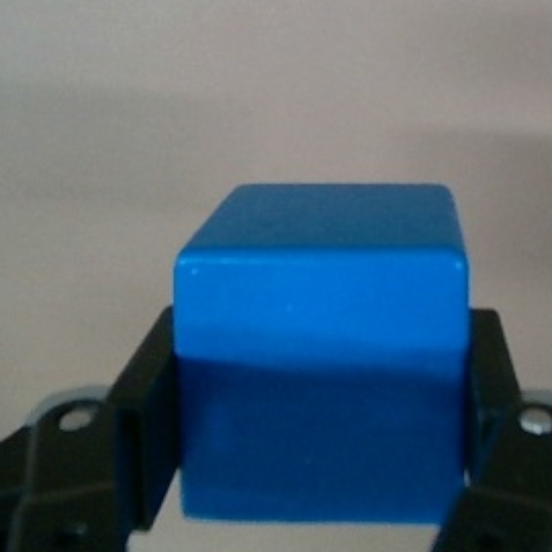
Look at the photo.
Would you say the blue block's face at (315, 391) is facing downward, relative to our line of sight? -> yep
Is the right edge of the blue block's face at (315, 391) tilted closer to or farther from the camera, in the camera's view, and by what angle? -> closer by 5°
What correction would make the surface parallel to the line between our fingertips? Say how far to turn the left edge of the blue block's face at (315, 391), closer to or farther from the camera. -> turn it closer to the camera by 1°
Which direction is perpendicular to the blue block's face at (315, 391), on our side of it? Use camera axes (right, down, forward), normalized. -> x=-0.14, y=0.26, z=-0.96
